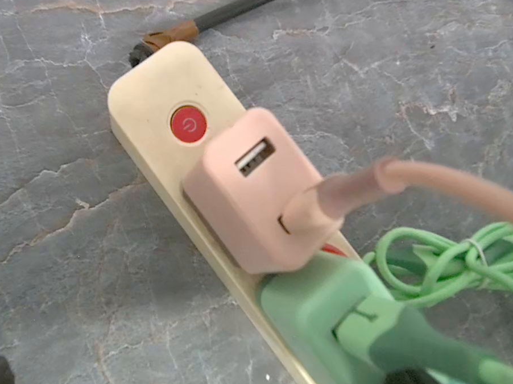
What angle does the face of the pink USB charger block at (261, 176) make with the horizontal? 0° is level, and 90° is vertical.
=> 8°
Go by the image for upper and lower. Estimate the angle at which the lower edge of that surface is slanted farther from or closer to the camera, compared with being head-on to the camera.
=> 5° closer
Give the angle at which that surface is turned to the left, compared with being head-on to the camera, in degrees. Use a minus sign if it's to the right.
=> -16
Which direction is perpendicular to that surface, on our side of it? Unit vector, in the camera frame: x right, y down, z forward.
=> [0.26, -0.05, -0.97]
